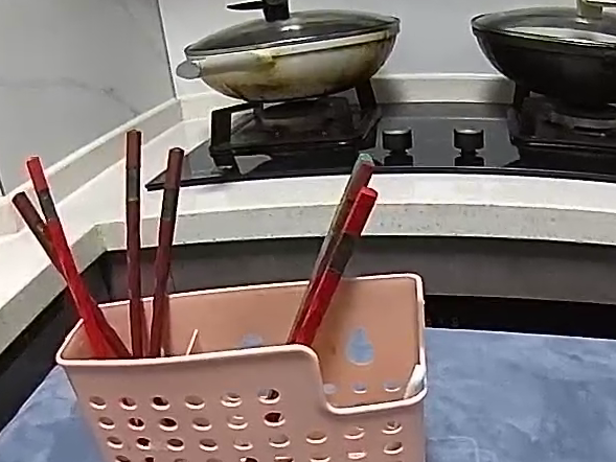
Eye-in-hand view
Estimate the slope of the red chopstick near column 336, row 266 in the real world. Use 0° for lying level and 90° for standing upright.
63 degrees
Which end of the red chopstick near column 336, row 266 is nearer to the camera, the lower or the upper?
upper
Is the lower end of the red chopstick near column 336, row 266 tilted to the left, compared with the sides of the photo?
yes
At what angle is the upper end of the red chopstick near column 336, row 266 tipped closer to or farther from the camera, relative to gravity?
5 degrees closer
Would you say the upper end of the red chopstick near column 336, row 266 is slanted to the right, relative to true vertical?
yes
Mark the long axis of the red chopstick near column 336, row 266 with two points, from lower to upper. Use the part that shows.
column 302, row 345 and column 371, row 187
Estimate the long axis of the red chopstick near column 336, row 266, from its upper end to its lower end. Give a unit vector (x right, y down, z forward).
(-0.32, 0.84, 0.43)
